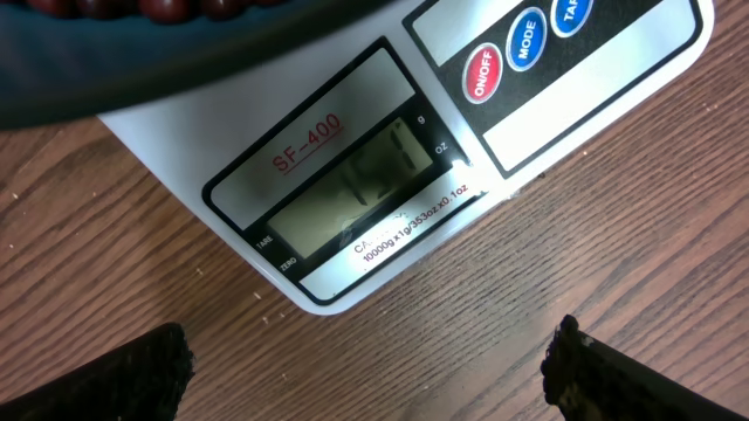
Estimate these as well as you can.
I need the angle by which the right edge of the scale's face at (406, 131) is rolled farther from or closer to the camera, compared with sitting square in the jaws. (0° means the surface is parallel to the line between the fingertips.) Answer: 6 degrees farther from the camera.
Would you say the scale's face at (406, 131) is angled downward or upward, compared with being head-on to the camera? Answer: Downward.
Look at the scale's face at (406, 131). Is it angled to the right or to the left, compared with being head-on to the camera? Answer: To the right.
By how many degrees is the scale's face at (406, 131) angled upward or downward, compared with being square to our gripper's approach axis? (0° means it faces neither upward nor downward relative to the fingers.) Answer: 3 degrees upward.
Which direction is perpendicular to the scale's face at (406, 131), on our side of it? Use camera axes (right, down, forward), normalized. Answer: [0.10, 0.39, -0.92]
